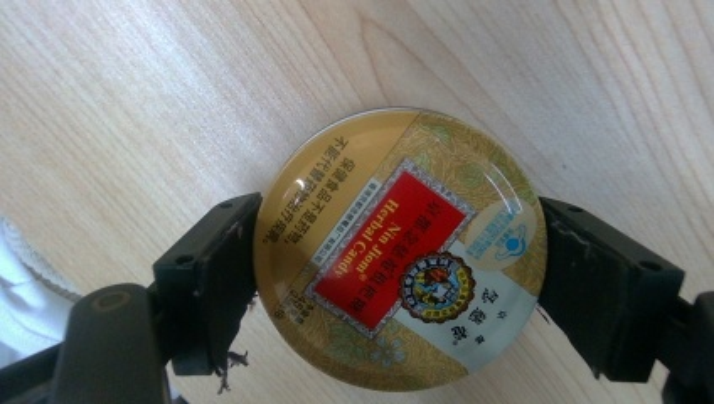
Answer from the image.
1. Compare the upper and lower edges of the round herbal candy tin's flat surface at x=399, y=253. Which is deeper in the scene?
the lower edge
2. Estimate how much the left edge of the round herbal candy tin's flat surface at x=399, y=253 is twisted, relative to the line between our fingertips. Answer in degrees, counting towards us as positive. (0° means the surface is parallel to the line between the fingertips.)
-1
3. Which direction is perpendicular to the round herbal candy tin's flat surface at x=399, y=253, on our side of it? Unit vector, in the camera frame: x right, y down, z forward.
(-0.02, 0.16, -0.99)
